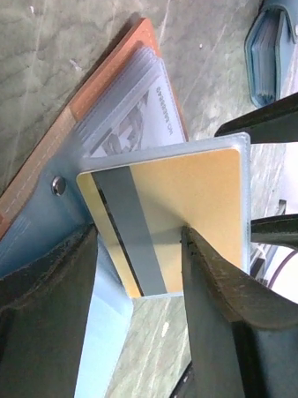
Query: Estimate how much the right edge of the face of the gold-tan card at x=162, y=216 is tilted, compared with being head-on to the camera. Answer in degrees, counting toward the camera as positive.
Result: -2
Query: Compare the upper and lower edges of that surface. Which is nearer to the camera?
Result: Upper.
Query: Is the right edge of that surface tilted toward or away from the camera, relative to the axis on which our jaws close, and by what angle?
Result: 1 deg away.
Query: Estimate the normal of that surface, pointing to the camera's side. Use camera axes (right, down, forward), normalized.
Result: x=0.00, y=0.64, z=-0.77
